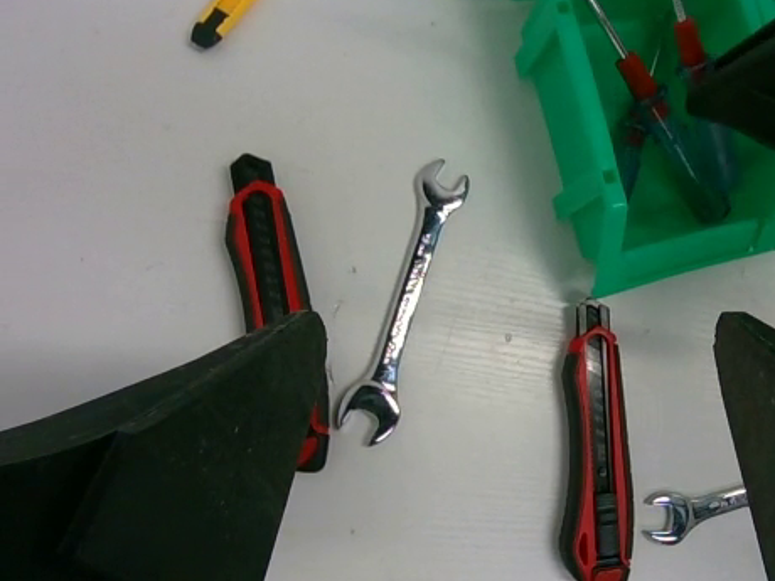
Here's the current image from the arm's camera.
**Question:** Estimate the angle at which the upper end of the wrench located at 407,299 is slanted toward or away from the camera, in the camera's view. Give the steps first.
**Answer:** Ends: upper 450,163; lower 362,443
Axis, lower to upper (right, down, forward): (0.30, -0.95, 0.13)
Result: Away by 7 deg

